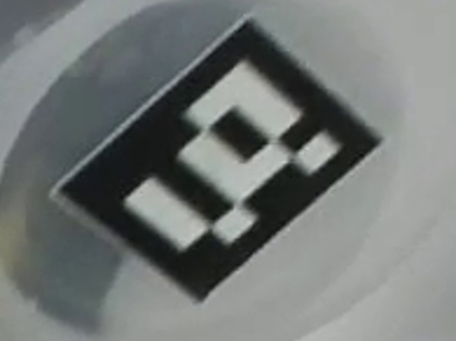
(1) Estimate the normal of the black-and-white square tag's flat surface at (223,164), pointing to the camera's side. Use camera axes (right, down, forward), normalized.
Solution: [0.45, 0.53, -0.72]
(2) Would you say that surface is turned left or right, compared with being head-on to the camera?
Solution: Right
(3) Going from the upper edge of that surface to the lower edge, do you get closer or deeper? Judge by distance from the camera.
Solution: Deeper
